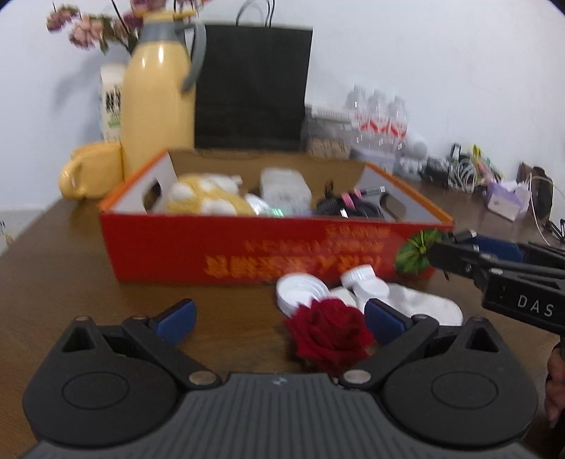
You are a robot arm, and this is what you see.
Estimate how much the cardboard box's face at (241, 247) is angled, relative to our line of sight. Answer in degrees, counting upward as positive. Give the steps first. Normal (right, down, forward): [0.14, 0.53, -0.84]
Result: -36
